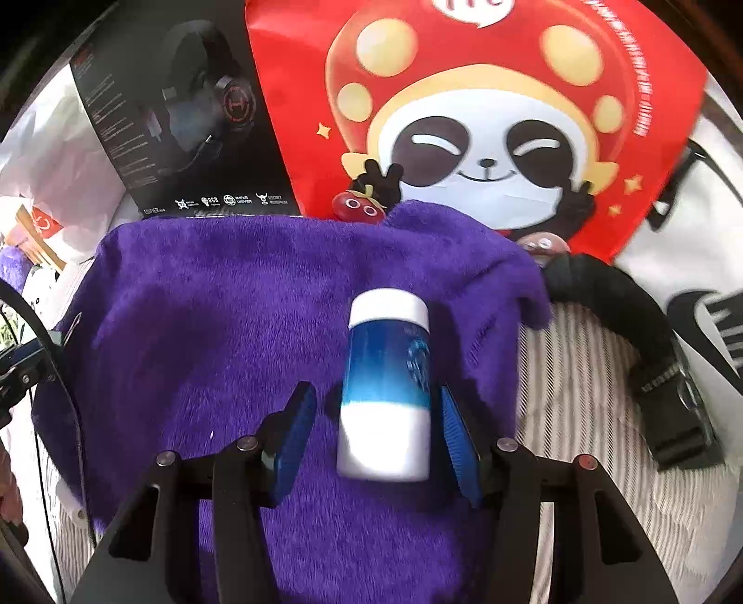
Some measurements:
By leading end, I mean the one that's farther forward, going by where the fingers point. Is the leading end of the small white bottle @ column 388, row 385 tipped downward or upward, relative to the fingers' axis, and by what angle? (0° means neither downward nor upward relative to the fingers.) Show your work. Ends: upper column 391, row 288; lower column 384, row 481
Axis, lower to upper (right, down, forward): [0.06, -0.85, 0.53]
Fingers: [0.02, -0.21, 0.98]
Result: 46 degrees up
